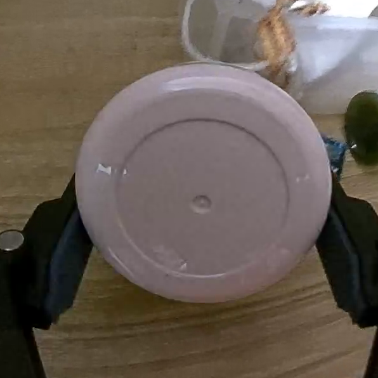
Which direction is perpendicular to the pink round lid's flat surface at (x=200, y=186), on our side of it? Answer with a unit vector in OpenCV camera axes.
x=-0.08, y=0.30, z=-0.95

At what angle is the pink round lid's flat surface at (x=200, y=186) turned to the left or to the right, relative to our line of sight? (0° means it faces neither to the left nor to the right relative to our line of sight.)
3° to the left.

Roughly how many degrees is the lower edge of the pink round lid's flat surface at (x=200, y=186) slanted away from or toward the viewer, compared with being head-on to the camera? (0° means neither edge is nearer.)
17° away from the viewer.

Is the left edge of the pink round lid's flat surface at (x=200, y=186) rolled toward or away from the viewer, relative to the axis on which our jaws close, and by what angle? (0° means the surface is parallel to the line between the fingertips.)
3° away from the viewer.

